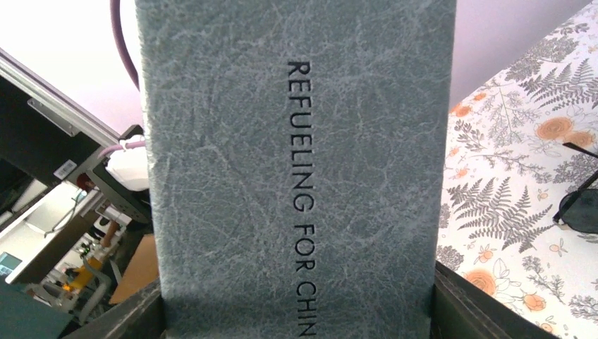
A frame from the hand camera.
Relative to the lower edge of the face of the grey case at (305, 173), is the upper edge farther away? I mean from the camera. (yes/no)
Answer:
no
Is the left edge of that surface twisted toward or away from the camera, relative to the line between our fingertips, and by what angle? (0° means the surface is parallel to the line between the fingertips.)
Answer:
toward by 5 degrees
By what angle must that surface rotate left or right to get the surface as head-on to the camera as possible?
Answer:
turn it left by 5 degrees
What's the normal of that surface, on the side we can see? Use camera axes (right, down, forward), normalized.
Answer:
x=0.06, y=0.17, z=-0.98
